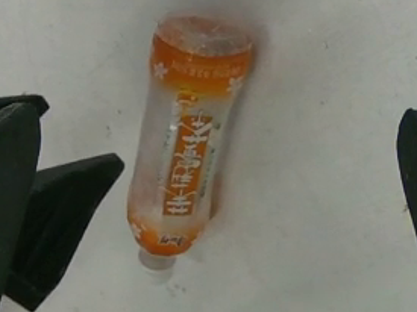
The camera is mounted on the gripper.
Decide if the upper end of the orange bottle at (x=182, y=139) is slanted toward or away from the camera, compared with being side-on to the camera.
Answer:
Toward.
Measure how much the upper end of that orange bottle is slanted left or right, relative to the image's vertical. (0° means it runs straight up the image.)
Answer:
12° right.
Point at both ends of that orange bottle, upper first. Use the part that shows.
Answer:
(x=208, y=17) and (x=154, y=269)
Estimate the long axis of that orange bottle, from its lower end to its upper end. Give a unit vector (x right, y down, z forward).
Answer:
x=0.19, y=-0.80, z=-0.57
